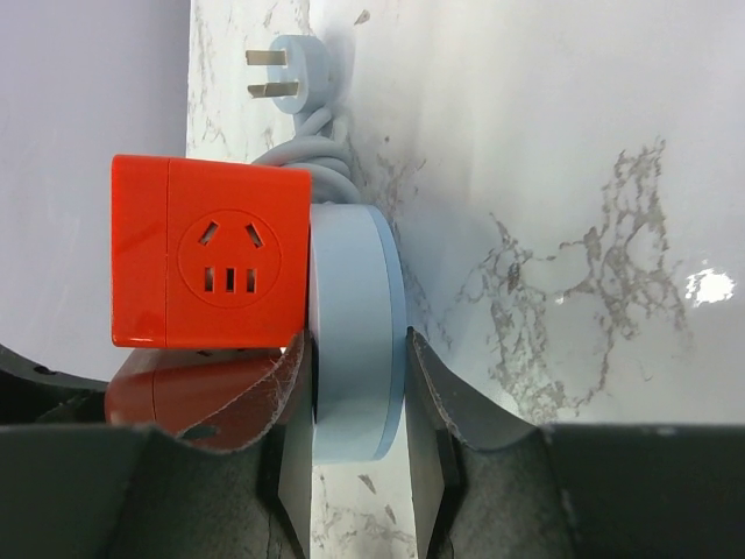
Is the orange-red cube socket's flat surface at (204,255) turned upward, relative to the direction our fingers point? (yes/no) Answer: Yes
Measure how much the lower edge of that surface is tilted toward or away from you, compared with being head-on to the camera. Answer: Away by 8 deg
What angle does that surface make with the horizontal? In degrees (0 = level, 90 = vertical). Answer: 67 deg
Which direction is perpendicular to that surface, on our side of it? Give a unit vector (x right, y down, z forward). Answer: x=0.24, y=0.18, z=-0.95
